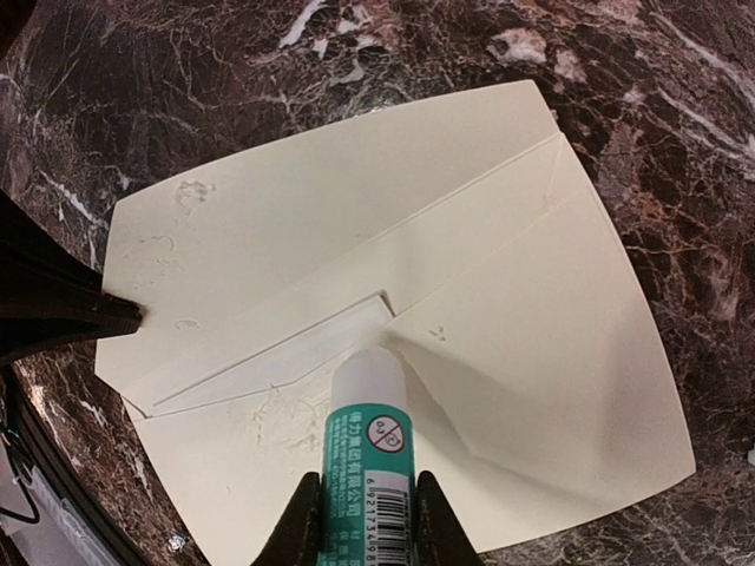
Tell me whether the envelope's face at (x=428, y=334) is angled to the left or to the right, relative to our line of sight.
left
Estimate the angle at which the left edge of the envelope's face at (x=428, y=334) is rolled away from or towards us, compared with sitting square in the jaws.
20 deg away
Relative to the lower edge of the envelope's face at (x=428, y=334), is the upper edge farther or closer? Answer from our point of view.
closer
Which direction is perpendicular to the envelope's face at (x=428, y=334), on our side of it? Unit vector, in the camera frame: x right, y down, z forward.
[-0.33, 0.11, -0.94]
